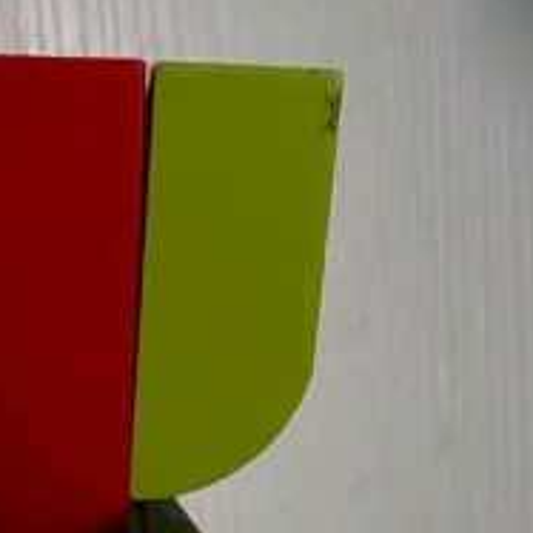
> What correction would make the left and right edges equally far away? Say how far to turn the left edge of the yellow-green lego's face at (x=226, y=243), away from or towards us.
Turn it 7 degrees away from us
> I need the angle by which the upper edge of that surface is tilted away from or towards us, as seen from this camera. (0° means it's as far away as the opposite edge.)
4 degrees towards us
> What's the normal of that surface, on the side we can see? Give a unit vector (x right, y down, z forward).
(0.16, 0.10, -0.98)
